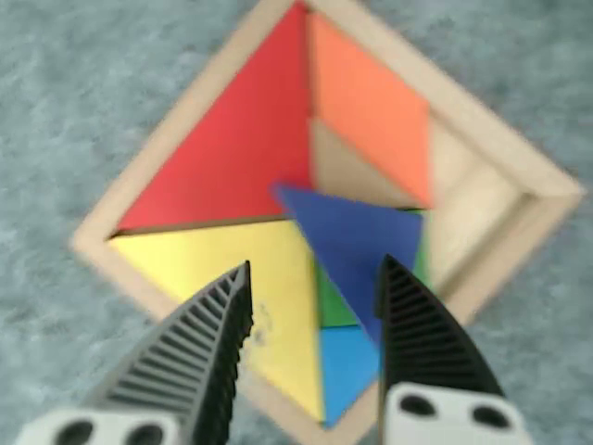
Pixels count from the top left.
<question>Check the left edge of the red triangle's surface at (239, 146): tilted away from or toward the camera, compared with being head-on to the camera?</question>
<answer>Away</answer>
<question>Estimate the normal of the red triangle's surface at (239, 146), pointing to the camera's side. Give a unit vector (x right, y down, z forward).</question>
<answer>[-0.08, 0.06, -0.99]</answer>
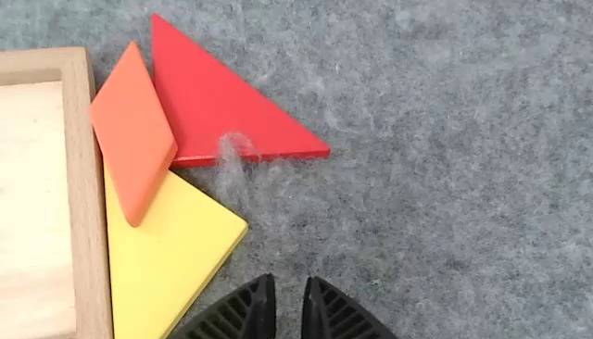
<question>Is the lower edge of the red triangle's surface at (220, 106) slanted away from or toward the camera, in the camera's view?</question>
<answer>Toward</answer>
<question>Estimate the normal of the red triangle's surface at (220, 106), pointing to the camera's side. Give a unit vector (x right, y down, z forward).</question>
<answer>[0.12, -0.40, -0.91]</answer>
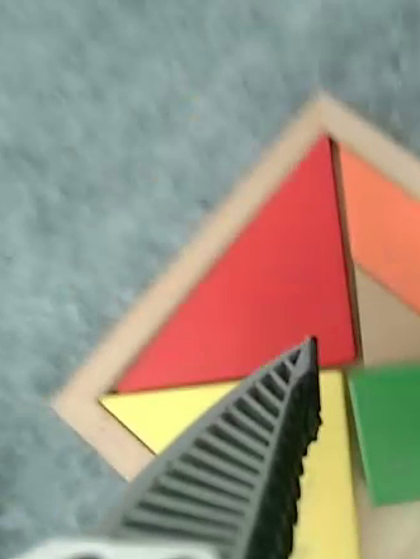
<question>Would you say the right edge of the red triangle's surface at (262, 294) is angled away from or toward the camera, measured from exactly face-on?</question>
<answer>Toward</answer>
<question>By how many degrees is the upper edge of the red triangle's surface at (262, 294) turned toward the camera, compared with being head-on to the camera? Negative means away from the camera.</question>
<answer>-10</answer>
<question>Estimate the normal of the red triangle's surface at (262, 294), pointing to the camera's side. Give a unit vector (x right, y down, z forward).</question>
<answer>[-0.35, -0.19, -0.92]</answer>
